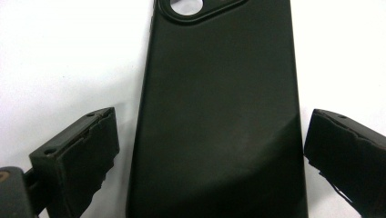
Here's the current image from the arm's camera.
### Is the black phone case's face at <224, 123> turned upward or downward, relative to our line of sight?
Up.

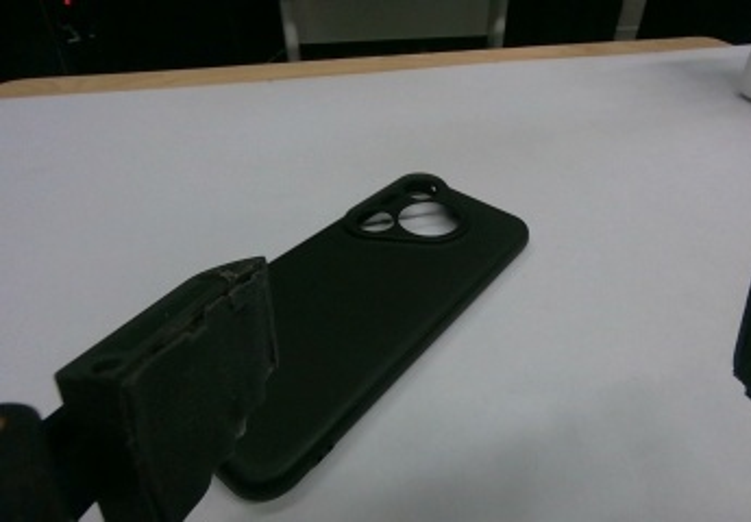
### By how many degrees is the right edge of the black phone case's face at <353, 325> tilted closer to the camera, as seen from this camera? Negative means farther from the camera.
5

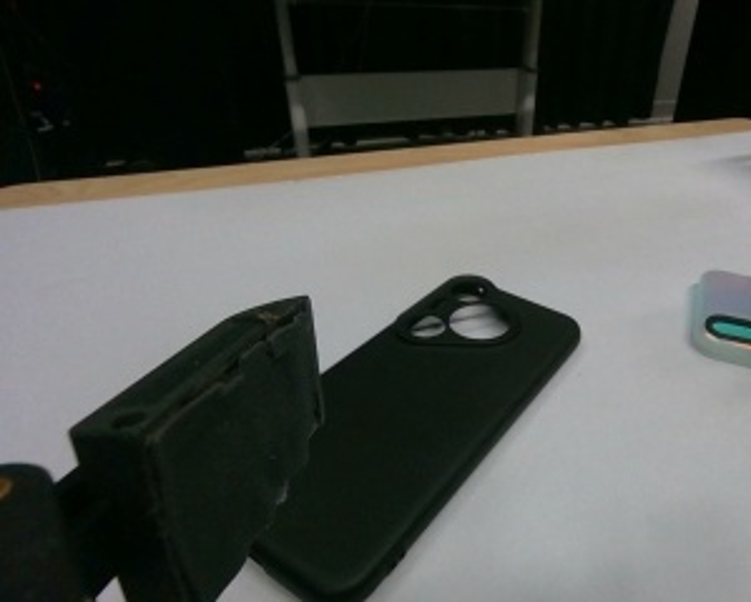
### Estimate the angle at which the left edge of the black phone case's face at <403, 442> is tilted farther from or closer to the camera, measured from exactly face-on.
5 deg farther.

